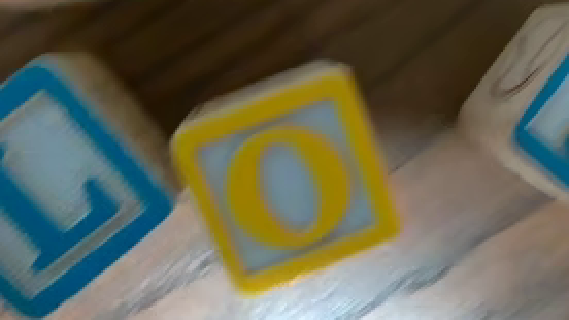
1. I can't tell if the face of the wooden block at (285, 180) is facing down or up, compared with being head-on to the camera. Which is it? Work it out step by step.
Normal (right, down, forward): (0.03, 0.19, -0.98)
Result: Down.
